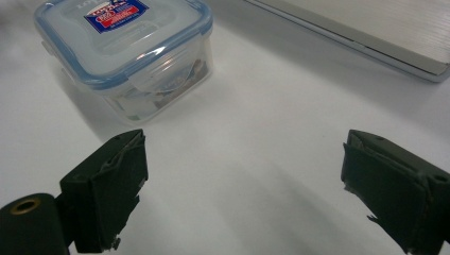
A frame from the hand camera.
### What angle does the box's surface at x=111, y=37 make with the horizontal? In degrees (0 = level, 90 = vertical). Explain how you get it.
Normal (right, down, forward): x=-0.08, y=-0.50, z=-0.86
Up: x=-0.10, y=-0.53, z=-0.84
Result: 2 deg

